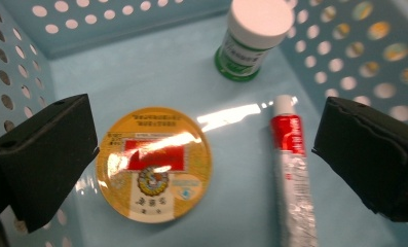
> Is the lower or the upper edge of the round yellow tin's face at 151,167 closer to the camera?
lower
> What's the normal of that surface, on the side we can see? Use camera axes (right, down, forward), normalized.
x=0.13, y=-0.33, z=-0.93
